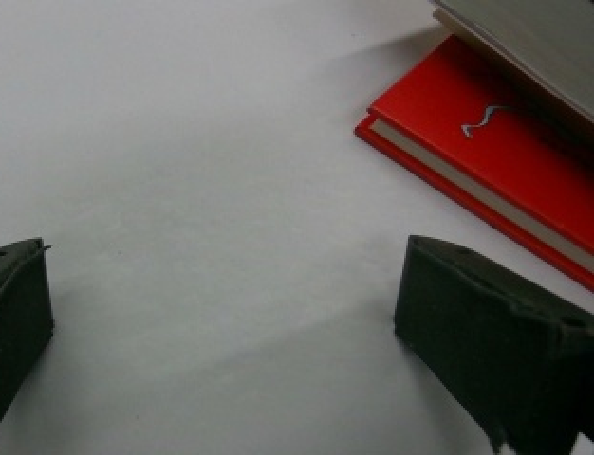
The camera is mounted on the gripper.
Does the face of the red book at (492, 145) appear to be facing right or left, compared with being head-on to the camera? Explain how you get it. Normal (right, down, forward): x=0.22, y=-0.46, z=-0.86
Result: right
